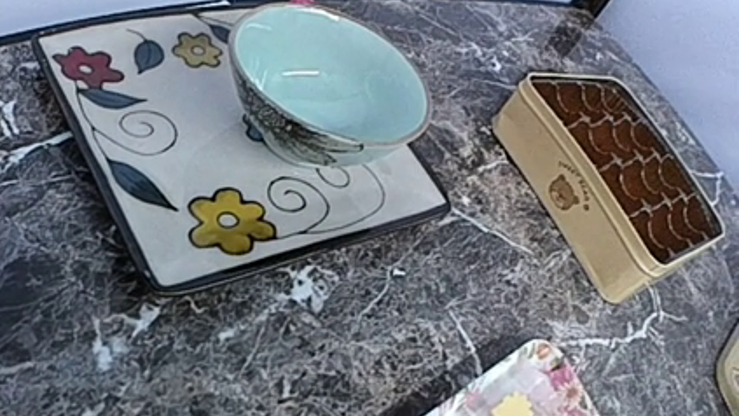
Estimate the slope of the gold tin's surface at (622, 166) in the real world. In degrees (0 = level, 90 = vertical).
1°

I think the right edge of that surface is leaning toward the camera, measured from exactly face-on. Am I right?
Nope

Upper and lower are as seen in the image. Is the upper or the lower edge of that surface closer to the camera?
Lower

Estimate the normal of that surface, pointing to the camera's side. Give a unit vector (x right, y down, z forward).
x=0.44, y=-0.59, z=-0.68

